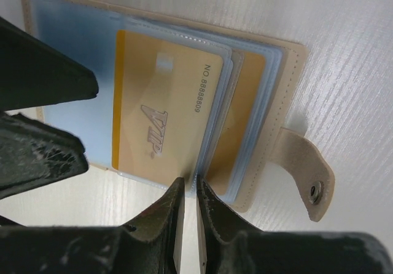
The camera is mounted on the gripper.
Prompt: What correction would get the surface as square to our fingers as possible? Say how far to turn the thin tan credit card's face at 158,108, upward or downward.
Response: turn it downward by 23 deg

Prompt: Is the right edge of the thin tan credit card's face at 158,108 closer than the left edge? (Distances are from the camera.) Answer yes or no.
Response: yes

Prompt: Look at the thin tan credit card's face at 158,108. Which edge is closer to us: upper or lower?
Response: the upper edge

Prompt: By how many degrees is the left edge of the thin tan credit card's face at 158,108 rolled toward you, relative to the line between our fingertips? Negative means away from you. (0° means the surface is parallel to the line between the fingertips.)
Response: -13

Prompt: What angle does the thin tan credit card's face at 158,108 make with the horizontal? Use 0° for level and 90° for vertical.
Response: 4 deg

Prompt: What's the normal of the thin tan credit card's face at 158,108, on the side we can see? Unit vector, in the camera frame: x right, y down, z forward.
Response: (-0.22, 0.40, -0.89)

